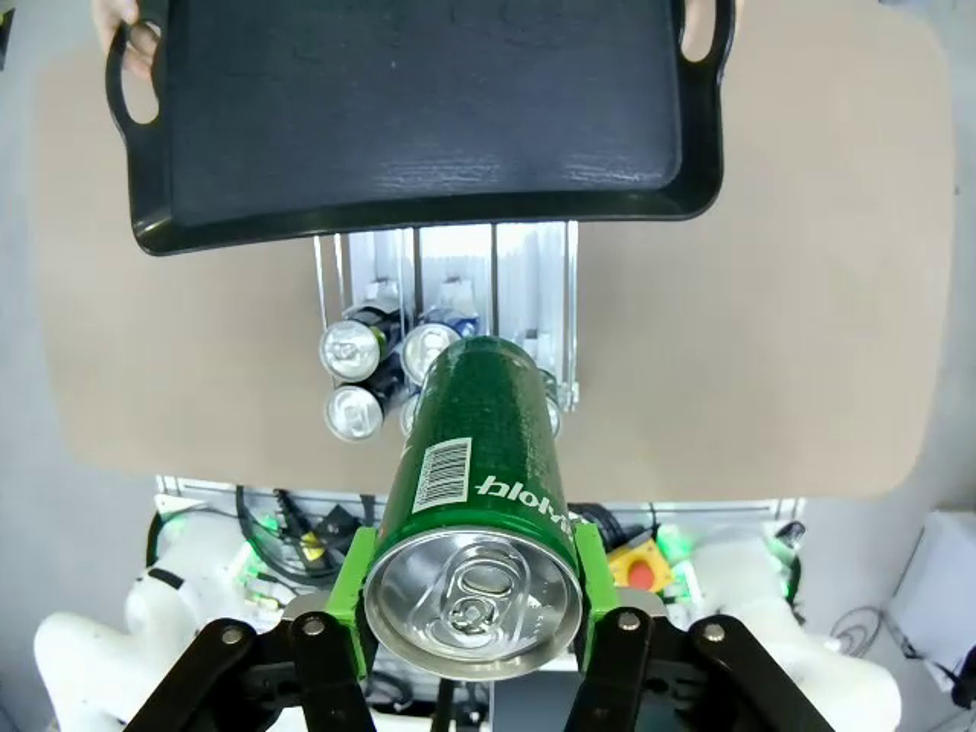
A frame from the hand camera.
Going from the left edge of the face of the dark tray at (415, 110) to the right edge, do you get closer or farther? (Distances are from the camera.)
Closer
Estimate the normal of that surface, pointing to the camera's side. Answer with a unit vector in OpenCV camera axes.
[-0.10, 0.27, -0.96]
